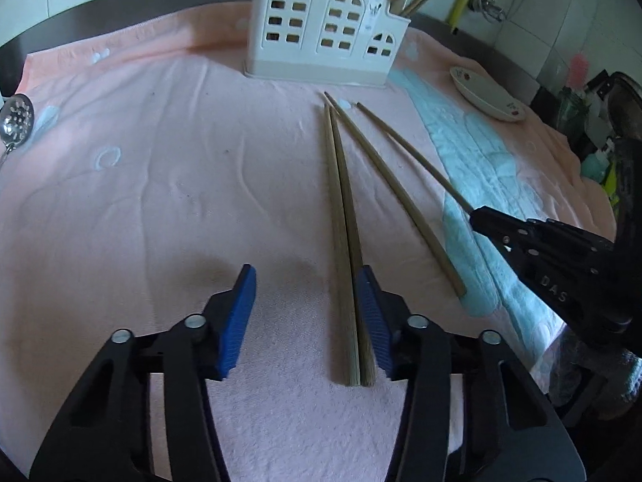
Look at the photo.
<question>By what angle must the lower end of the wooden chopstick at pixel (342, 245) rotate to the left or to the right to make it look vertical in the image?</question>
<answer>turn it 6° left</answer>
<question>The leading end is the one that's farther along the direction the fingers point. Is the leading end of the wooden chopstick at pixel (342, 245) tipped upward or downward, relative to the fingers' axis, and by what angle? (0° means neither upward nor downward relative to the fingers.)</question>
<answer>38° up</answer>
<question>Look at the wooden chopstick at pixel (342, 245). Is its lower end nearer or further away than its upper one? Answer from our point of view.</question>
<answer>nearer</answer>
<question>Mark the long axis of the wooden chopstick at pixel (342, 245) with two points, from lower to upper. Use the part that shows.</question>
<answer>(352, 386) and (324, 104)</answer>
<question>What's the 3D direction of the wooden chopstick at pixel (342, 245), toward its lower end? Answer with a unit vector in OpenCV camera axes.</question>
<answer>(0.05, 0.88, -0.48)</answer>
